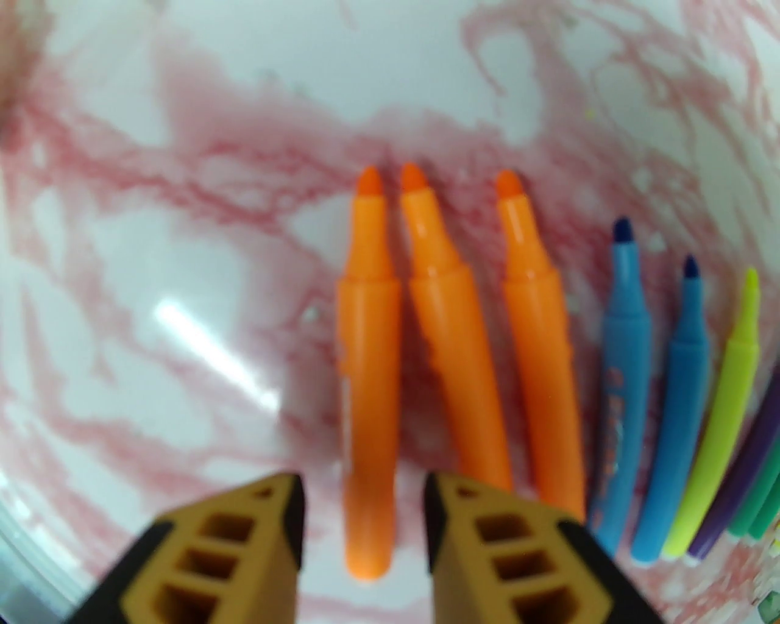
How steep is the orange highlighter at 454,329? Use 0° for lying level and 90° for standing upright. 5 deg
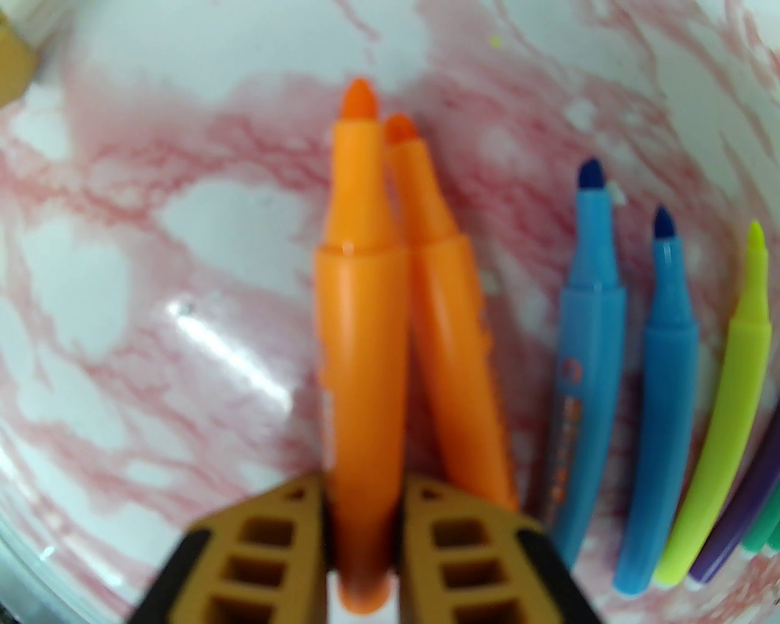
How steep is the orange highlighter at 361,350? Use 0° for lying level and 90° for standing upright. 1 deg
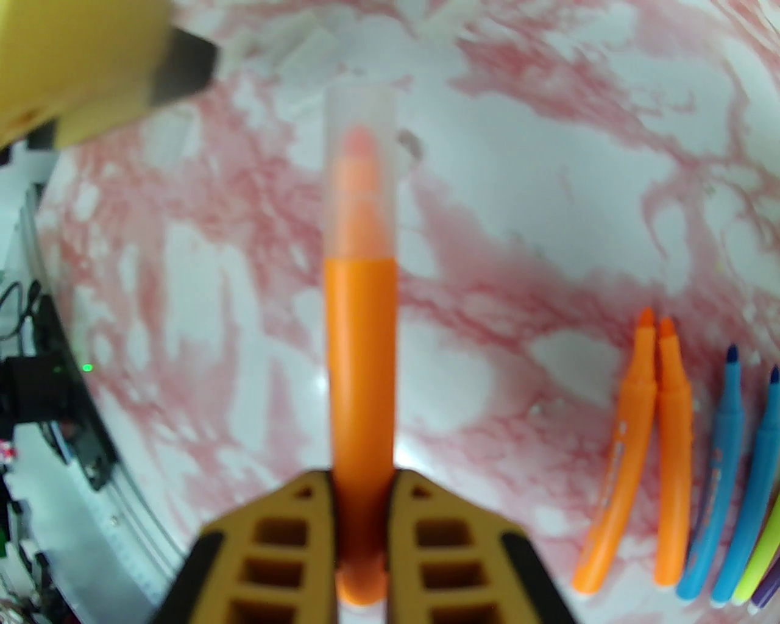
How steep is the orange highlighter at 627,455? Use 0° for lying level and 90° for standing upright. 1 deg
